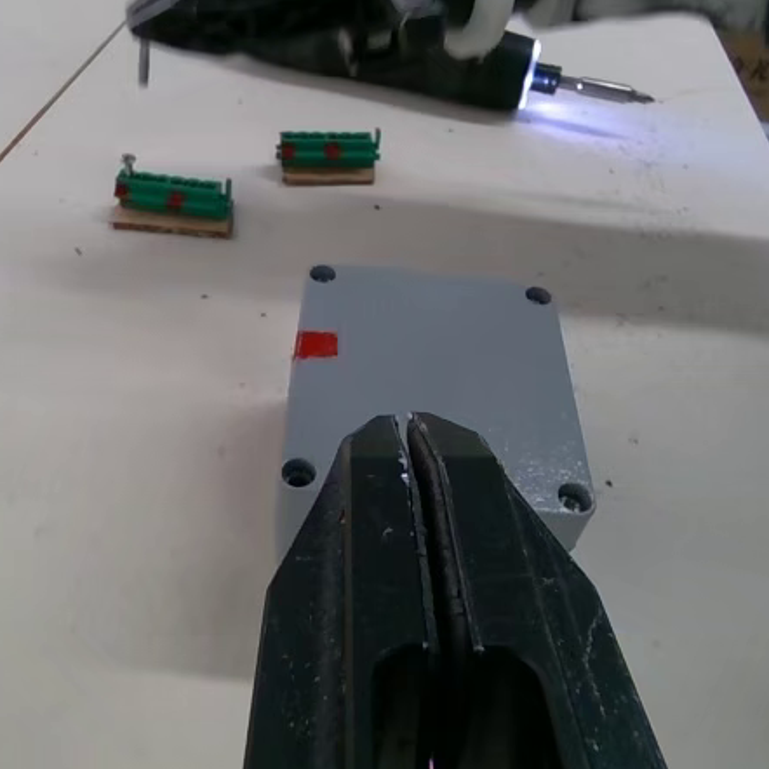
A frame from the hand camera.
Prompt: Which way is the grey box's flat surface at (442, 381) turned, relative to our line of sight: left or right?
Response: Right.

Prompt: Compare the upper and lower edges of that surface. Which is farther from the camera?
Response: The upper edge.

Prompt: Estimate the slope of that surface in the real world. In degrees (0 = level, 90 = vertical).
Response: 2°.

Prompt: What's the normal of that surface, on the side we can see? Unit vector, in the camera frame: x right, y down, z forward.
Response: x=0.11, y=-0.66, z=-0.74

